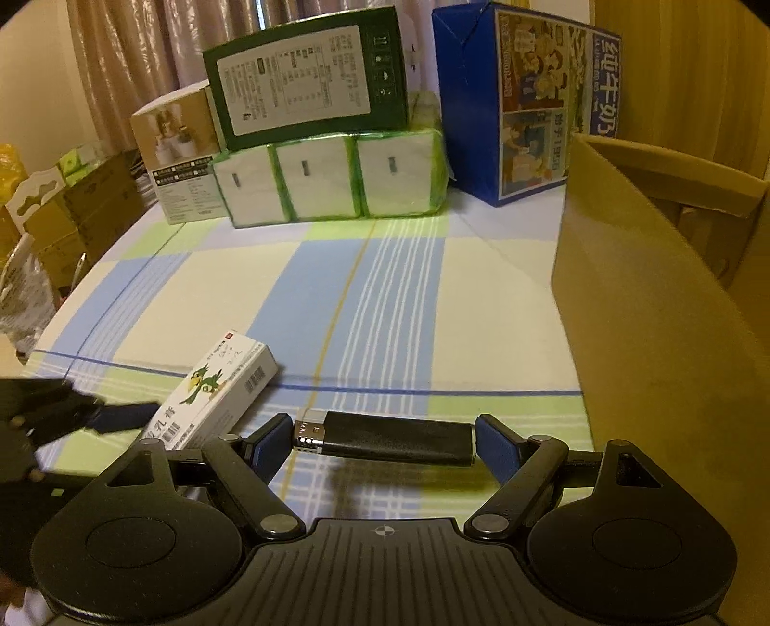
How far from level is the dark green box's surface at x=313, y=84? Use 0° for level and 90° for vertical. 89°
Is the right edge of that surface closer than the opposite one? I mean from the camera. yep
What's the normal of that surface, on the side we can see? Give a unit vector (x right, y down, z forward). [-0.13, 0.68, -0.72]
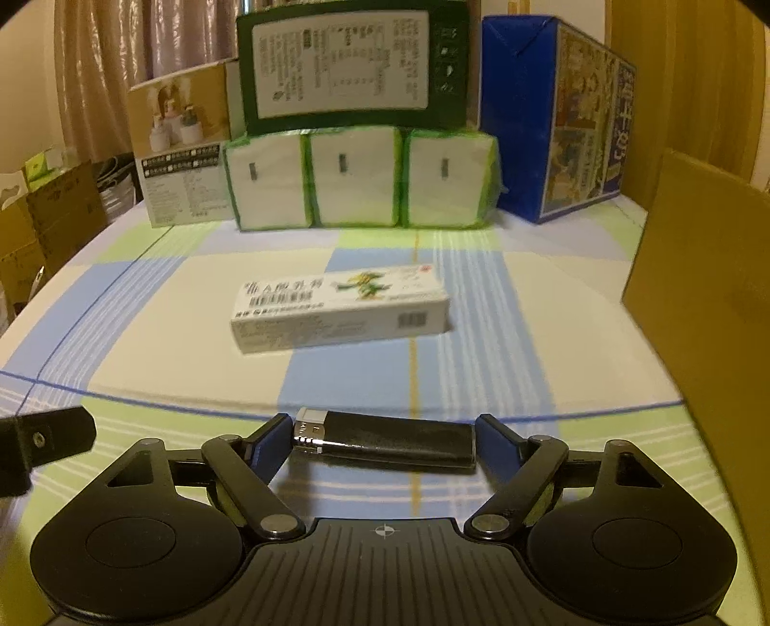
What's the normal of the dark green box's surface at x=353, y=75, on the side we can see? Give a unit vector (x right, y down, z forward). [-0.03, 0.60, -0.80]
